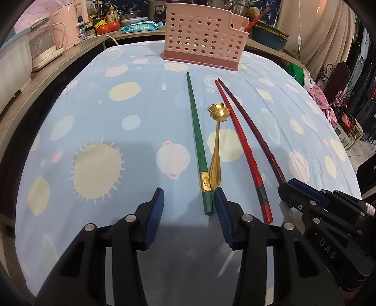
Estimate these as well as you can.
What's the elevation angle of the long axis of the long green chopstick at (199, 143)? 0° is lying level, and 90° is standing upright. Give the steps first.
Ends: upper (187, 72); lower (209, 214)
Axis, lower to upper (right, down, forward): [-0.08, -0.84, 0.54]
Up: [0.11, -0.53, -0.84]
Result: 1°.

